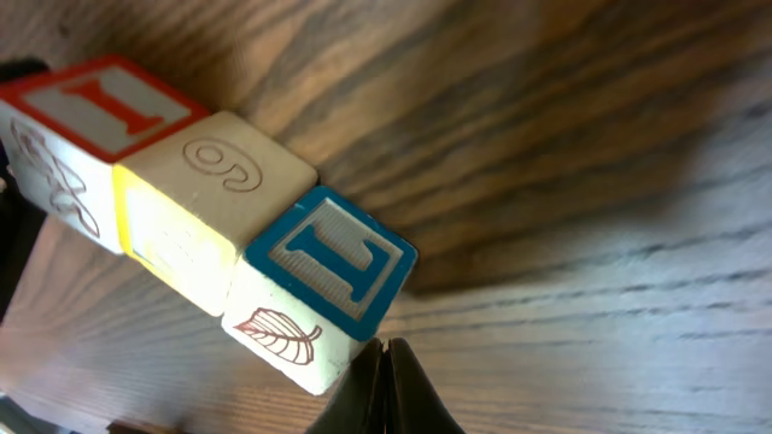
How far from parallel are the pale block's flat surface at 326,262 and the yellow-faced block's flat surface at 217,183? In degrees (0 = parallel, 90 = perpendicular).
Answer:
1°.
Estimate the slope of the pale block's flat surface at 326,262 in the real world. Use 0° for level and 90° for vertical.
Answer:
84°.
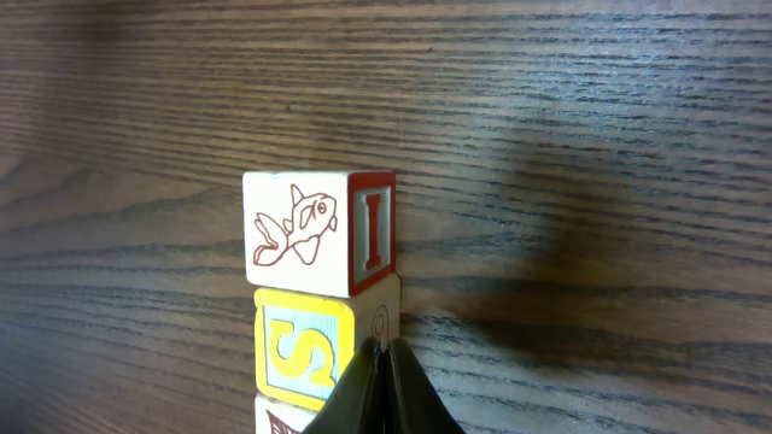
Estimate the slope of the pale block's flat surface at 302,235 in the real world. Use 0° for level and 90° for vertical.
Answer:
0°.
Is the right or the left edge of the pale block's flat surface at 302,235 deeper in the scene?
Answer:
The left edge.
